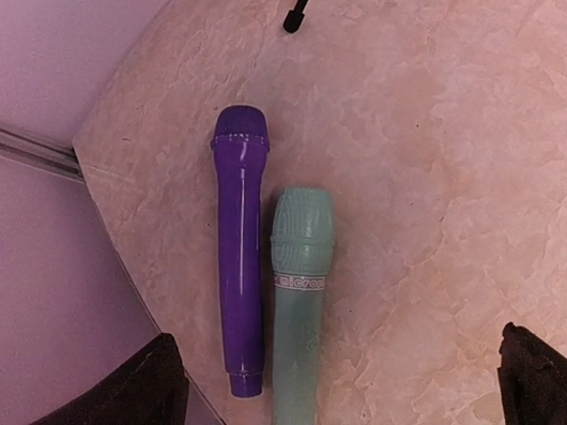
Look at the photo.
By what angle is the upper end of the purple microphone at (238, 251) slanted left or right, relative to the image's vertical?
Left by 1°.
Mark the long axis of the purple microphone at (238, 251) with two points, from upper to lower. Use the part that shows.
(241, 105) and (245, 396)
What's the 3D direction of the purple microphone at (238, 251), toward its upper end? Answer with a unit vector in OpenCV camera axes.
(-0.01, -1.00, 0.08)
